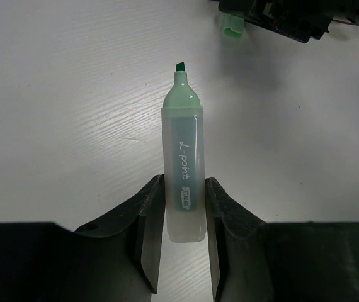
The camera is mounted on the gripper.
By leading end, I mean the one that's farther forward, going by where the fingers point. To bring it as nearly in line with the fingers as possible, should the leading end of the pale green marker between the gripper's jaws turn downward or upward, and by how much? Turn it downward by 41°
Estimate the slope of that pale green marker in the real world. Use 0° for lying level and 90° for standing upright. 14°
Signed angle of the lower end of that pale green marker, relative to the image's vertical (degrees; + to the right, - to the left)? 2
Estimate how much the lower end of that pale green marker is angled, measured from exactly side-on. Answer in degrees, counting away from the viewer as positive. 1
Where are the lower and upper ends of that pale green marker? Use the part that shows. column 187, row 242 and column 179, row 62
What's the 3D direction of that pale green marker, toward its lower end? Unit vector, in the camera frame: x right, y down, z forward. [0.04, 1.00, 0.01]
